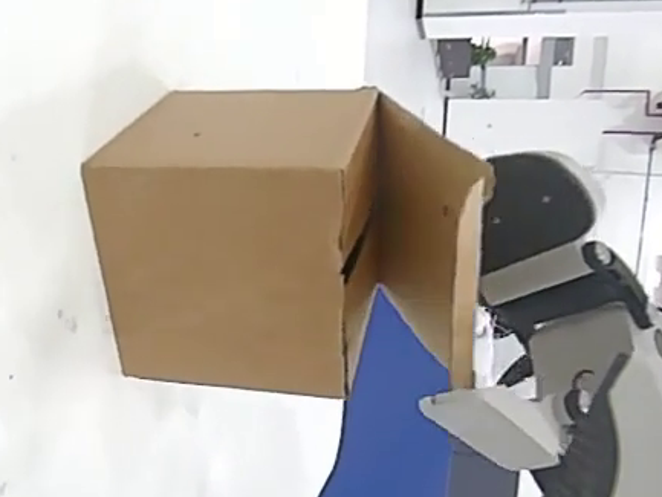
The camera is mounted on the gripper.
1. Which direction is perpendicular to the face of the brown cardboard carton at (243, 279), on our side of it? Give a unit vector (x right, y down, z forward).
(-0.15, 0.45, -0.88)
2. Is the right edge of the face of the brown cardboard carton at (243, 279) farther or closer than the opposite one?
closer
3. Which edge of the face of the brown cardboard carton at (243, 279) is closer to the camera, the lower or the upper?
upper
